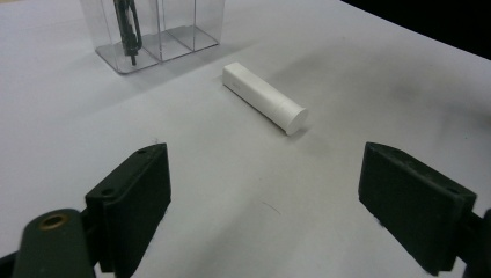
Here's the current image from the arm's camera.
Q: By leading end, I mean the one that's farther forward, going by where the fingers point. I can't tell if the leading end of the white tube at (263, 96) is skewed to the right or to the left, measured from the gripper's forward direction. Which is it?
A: to the left
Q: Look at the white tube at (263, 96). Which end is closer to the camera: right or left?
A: the right end
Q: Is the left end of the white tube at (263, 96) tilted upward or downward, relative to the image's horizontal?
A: upward
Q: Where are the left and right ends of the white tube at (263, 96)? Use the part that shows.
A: (224, 67) and (301, 124)
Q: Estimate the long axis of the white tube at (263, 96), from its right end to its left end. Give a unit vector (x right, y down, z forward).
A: x=-0.66, y=-0.59, z=0.47
